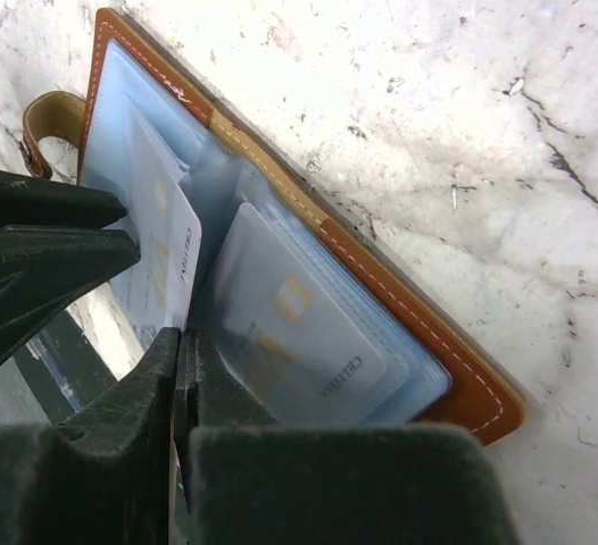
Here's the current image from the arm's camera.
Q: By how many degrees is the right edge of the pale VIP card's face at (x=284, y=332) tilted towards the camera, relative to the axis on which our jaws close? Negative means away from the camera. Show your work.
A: Normal (right, down, forward): [-0.64, 0.27, -0.72]
Line between the fingertips: [0.98, -0.01, 0.19]
Result: 50
